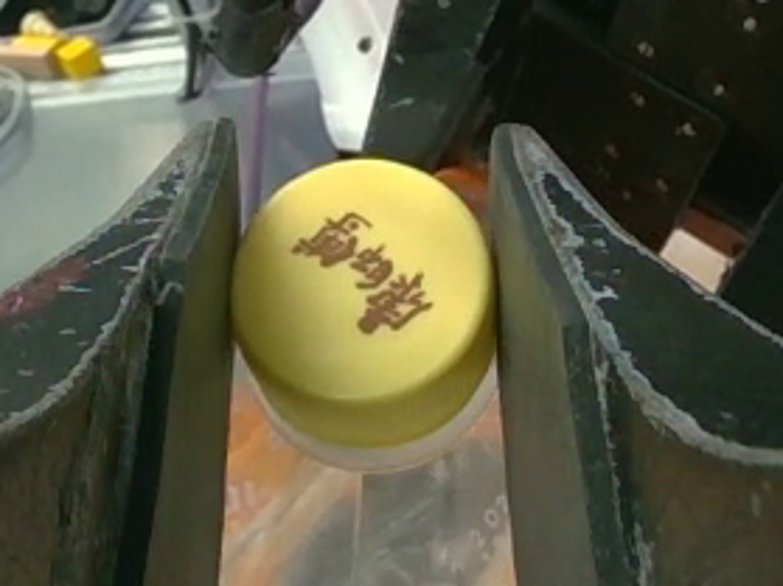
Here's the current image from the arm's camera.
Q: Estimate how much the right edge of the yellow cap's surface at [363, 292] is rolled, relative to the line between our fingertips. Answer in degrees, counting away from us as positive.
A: -3
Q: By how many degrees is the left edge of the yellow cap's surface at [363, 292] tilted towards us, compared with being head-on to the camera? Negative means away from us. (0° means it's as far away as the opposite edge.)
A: -4
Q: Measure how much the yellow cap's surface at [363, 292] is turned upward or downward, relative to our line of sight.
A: up by 21°
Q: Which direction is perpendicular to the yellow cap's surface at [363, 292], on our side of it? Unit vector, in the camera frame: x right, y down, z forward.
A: (-0.05, -0.36, -0.93)
